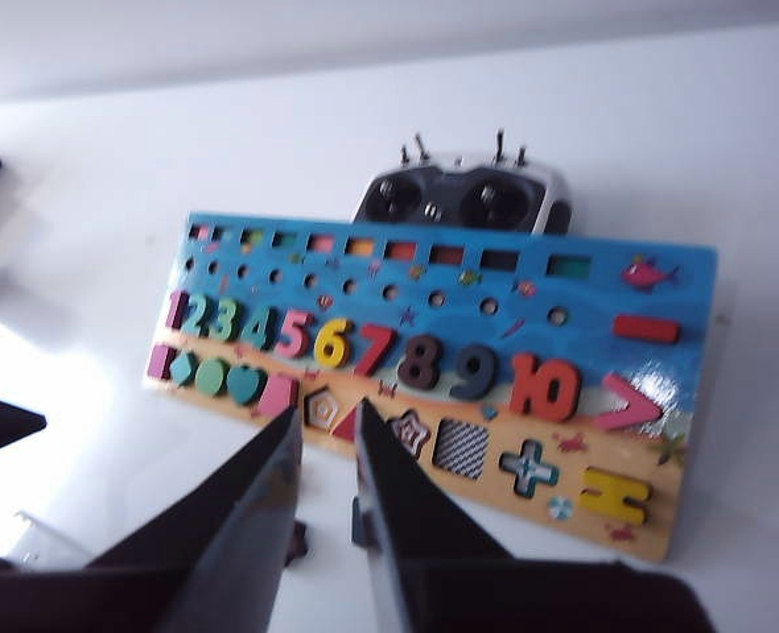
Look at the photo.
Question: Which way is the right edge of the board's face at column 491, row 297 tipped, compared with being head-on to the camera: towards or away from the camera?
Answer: Towards

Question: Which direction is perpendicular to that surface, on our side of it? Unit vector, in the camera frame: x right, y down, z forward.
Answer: (-0.47, -0.20, -0.86)

